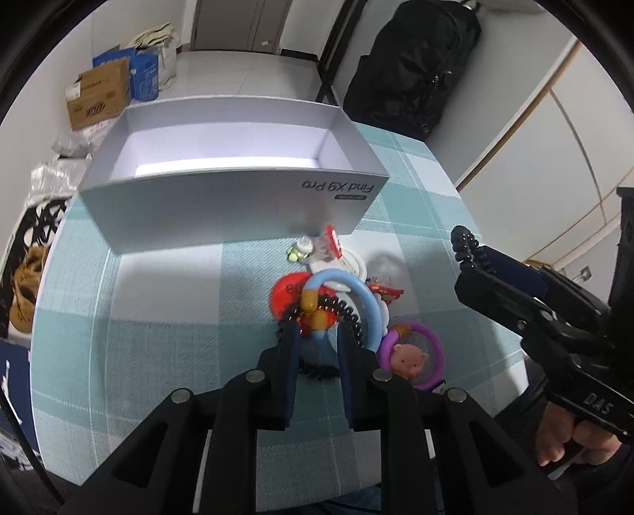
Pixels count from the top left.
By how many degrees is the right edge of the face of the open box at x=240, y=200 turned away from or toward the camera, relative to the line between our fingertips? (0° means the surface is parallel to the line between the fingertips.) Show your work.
Normal (right, down, forward): (0.27, 0.85, -0.45)
Line between the fingertips: (1.00, 0.01, 0.02)
Result: away by 15°

